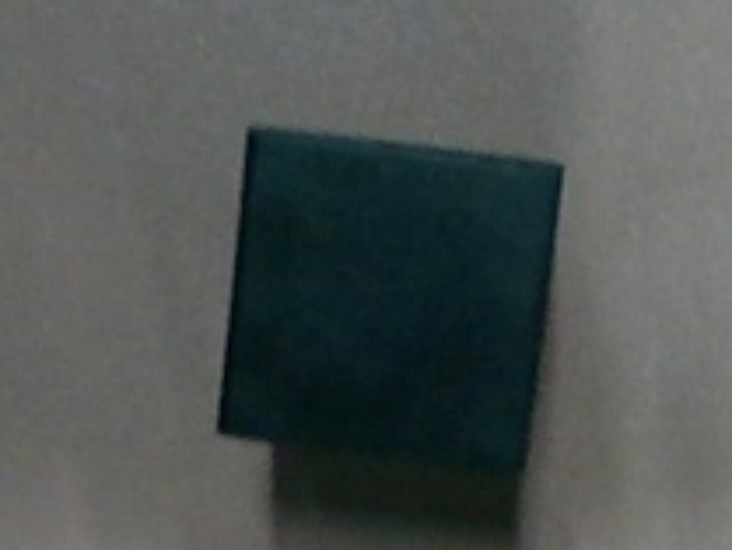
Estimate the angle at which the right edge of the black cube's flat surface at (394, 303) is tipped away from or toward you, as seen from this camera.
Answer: 6° toward
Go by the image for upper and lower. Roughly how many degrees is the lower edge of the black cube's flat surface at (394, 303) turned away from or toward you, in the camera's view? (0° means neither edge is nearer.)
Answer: 4° away
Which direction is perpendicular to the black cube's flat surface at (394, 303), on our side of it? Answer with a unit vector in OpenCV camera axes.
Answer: [-0.12, 0.06, -0.99]
